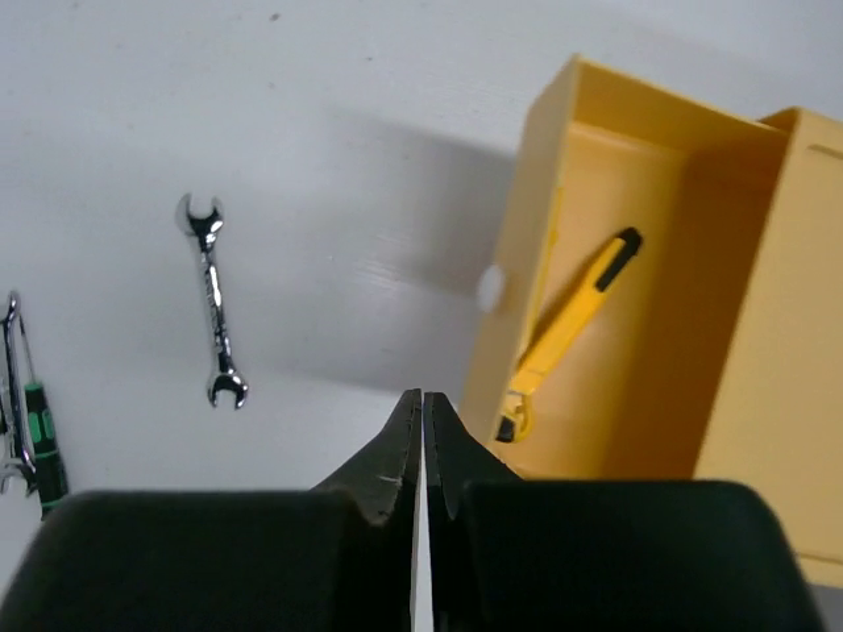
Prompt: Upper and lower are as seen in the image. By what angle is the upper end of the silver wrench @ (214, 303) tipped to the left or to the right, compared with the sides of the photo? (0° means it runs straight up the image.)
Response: To the left by 8 degrees

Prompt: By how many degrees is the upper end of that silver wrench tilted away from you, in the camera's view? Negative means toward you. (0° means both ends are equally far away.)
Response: -2

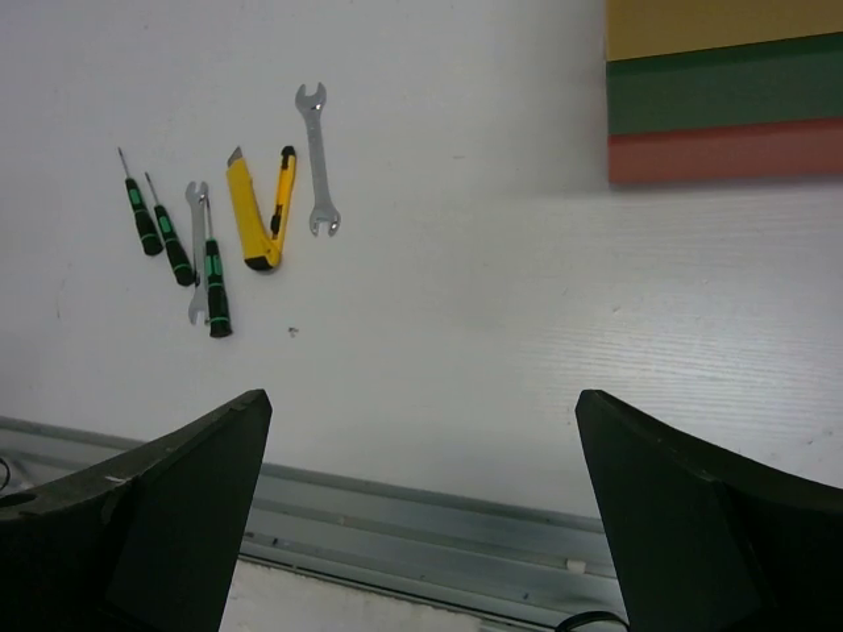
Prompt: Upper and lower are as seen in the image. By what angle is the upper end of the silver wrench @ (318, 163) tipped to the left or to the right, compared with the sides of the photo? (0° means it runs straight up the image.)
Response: To the left by 7 degrees

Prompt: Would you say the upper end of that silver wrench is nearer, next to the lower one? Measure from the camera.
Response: No

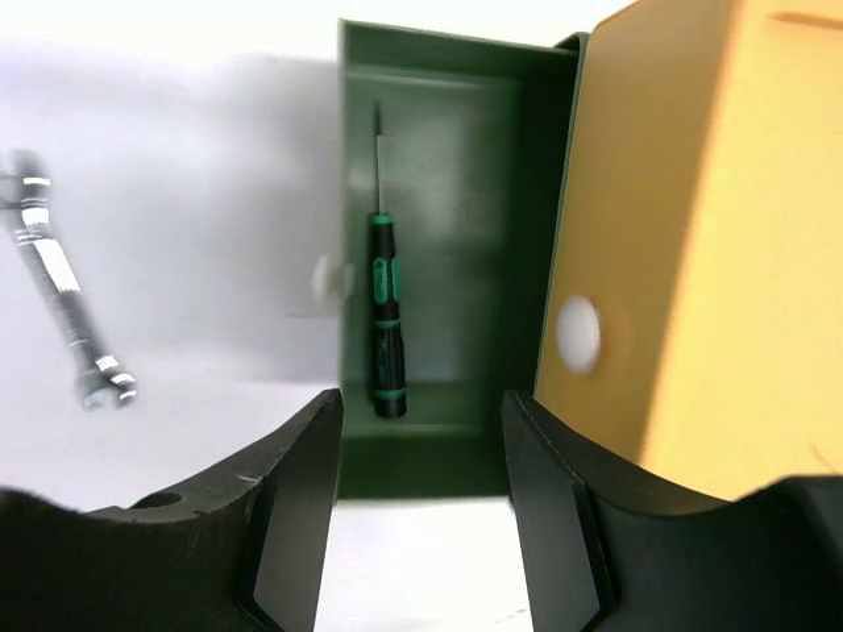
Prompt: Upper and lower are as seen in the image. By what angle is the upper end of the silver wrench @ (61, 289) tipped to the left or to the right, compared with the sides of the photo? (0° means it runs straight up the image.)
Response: To the left by 24 degrees

